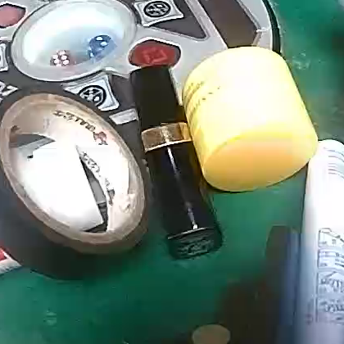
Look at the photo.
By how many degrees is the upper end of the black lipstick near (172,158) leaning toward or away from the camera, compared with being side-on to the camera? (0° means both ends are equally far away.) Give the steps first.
Ends: upper (148,59); lower (199,256)
Axis, lower to upper (right, down, forward): [-0.22, -0.85, 0.48]
Result: 31° away
